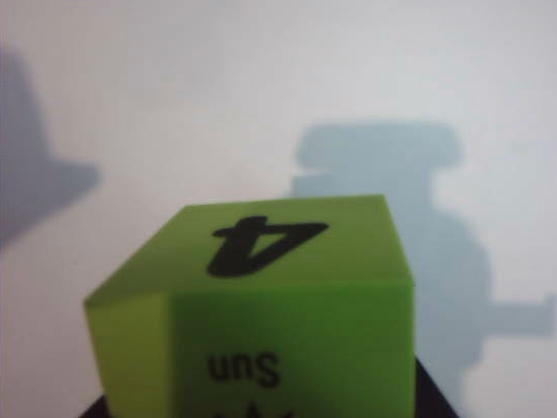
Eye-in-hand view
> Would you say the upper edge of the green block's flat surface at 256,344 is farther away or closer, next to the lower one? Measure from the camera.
closer
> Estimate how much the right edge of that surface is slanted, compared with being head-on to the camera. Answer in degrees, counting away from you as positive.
-5
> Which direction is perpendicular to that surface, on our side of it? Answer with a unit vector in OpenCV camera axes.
x=-0.04, y=0.30, z=-0.95
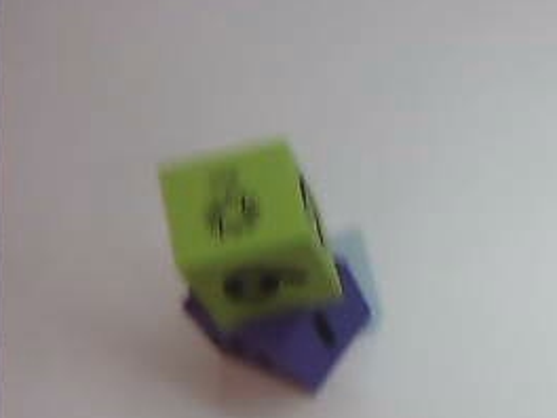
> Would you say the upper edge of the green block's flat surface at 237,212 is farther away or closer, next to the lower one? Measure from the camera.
farther away
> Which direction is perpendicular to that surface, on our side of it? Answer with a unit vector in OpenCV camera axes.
x=-0.26, y=-0.54, z=-0.80
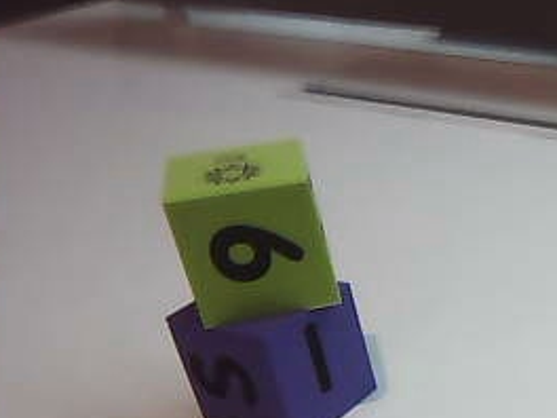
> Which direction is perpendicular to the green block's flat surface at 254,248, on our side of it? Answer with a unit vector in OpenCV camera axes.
x=0.07, y=0.36, z=-0.93
